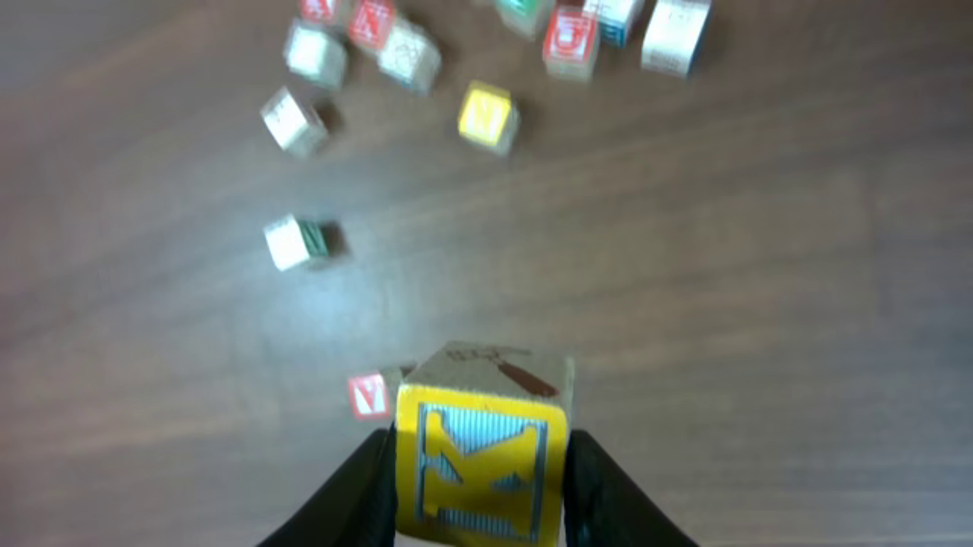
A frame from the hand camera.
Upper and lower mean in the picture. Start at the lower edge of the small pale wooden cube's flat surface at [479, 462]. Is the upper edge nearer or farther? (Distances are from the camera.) nearer
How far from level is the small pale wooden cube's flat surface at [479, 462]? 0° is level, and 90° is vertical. 9 deg
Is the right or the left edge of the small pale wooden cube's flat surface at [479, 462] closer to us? right
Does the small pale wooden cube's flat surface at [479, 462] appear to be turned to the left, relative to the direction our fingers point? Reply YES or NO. YES
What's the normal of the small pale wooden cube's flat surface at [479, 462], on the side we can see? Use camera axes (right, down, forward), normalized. [-0.18, 0.12, -0.98]
